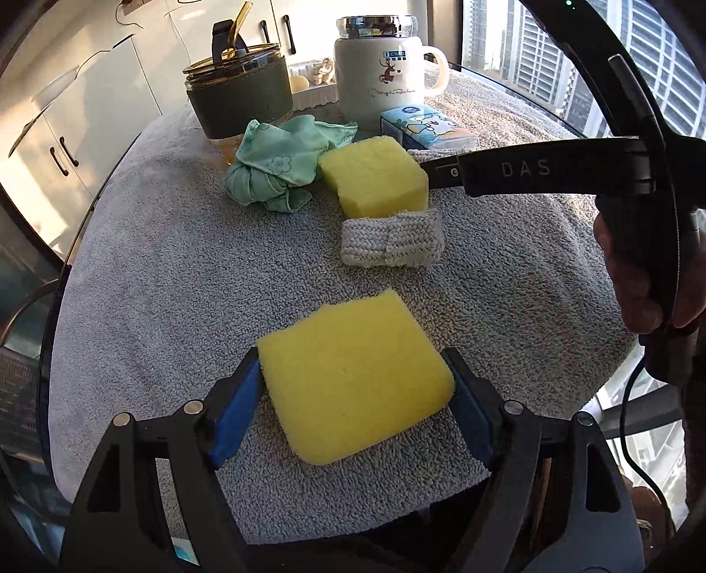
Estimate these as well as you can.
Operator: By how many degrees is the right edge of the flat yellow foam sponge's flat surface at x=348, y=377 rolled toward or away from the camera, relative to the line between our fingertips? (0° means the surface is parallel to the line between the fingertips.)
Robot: Toward the camera by 6°.
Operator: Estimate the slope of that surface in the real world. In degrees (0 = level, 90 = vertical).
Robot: 2°.
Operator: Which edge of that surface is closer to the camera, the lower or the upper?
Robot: The lower edge.
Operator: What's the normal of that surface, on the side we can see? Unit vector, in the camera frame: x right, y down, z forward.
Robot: x=-0.08, y=-0.54, z=-0.84
